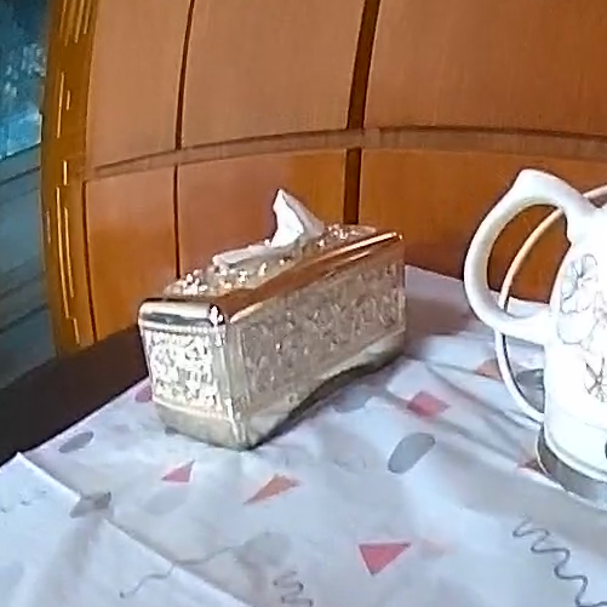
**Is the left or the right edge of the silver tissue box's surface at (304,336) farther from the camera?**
The right edge.

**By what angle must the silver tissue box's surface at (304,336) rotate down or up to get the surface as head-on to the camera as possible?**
Turn it up by 11°.

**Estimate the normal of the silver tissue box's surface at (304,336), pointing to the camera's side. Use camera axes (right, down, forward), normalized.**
(0.62, 0.13, -0.77)

